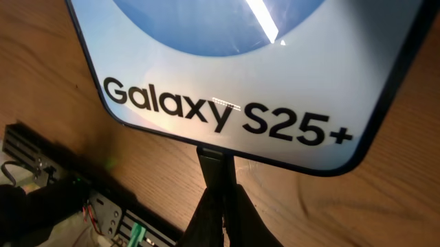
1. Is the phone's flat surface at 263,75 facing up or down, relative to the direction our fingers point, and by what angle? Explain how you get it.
Normal (right, down, forward): x=-0.27, y=0.47, z=-0.84
Fingers: x=0.00, y=-0.42, z=0.91
Result: 4° down
